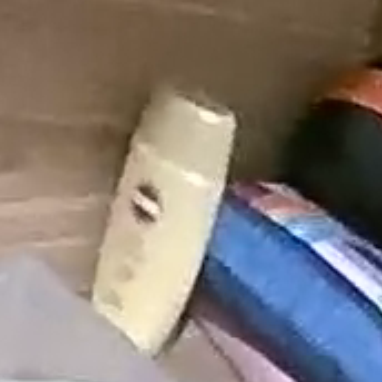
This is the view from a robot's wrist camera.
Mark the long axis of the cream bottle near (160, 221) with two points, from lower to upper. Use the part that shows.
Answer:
(122, 345) and (195, 95)
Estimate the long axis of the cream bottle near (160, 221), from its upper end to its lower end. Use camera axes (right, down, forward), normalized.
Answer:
x=-0.30, y=0.91, z=0.29
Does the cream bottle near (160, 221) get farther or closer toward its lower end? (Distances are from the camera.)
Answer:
Farther.
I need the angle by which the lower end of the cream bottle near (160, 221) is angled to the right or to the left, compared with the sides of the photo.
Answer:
Left by 16 degrees.
